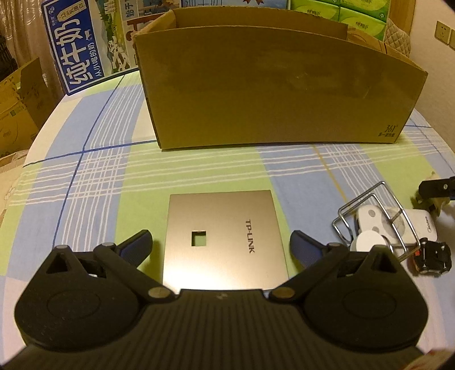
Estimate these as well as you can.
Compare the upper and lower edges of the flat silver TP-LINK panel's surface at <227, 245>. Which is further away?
the upper edge

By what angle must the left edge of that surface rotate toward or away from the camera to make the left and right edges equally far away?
turn it 1° away from the camera

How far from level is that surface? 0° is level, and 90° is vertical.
2°

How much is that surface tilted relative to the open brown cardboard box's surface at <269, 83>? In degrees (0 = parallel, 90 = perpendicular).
87°

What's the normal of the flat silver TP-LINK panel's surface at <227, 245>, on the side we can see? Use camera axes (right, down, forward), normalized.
[0.01, -0.63, -0.78]

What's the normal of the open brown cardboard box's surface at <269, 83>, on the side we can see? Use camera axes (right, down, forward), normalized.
[0.09, 0.81, -0.58]

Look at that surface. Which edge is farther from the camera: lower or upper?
the lower edge

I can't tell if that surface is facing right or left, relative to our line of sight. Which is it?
right

